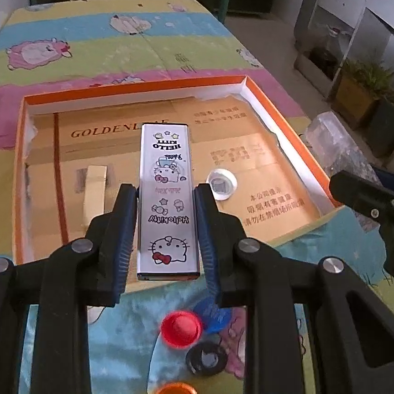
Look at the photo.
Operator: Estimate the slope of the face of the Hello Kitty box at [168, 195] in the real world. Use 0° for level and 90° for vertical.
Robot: 9 degrees
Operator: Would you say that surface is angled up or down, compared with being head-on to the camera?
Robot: Up
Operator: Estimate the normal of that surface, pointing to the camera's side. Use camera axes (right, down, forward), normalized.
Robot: [0.18, -0.40, -0.90]
